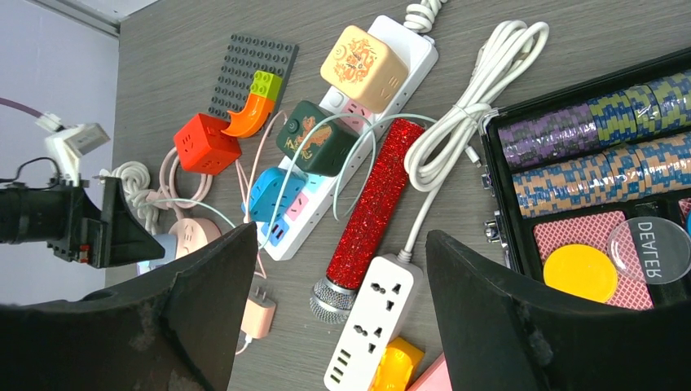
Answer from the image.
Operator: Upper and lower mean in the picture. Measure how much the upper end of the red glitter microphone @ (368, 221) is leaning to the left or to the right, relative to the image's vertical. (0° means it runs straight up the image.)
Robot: 23 deg right.
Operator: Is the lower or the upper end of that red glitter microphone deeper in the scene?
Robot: Lower.
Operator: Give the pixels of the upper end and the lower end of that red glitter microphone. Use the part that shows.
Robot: (410, 121) and (325, 322)
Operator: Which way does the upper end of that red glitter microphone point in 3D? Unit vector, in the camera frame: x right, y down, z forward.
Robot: (0.38, -0.92, -0.10)
